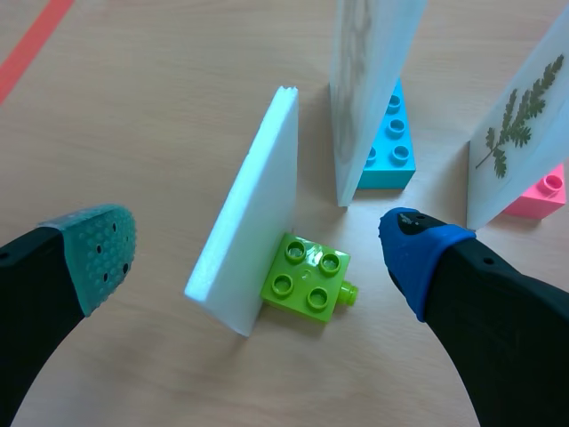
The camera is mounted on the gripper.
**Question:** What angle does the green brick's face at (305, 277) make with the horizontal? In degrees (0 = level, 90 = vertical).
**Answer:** 8°

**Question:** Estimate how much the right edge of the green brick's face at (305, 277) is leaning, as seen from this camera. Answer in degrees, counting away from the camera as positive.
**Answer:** 6

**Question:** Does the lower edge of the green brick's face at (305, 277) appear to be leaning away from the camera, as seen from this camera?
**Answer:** no

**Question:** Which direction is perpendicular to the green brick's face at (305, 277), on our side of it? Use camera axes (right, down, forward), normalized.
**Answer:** (0.05, -0.32, -0.95)

